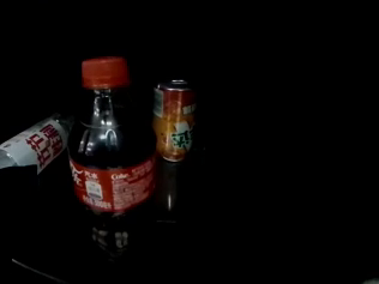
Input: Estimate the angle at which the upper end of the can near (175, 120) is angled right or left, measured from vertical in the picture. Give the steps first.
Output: Ends: upper (175, 79); lower (174, 161)
Result: Right by 1°.
